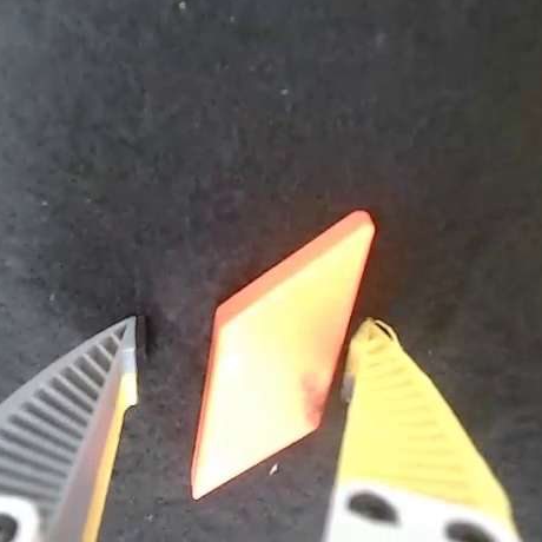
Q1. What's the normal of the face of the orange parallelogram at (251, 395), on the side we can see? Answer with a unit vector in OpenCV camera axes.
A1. [0.12, 0.48, -0.87]

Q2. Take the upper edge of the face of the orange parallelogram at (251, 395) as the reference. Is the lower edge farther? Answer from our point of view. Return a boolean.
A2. True

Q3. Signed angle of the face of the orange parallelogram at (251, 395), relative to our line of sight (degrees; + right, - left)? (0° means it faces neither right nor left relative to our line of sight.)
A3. 6

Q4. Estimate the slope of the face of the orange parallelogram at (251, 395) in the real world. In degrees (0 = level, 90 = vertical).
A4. 2 deg.

